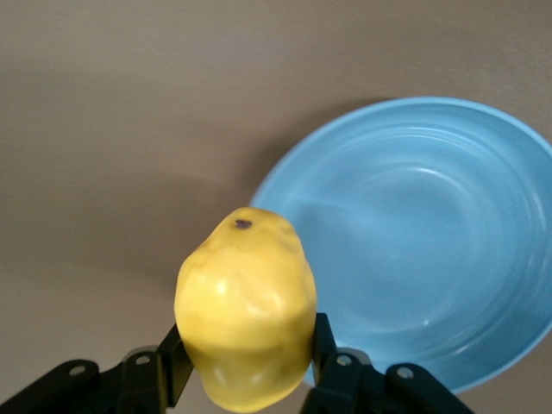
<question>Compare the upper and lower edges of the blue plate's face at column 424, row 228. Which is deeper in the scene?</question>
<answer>The lower edge</answer>
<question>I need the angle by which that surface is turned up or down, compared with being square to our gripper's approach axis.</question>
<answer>Down by 12°</answer>
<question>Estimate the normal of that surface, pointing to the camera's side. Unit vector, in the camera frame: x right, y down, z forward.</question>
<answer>(-0.04, 0.32, -0.95)</answer>
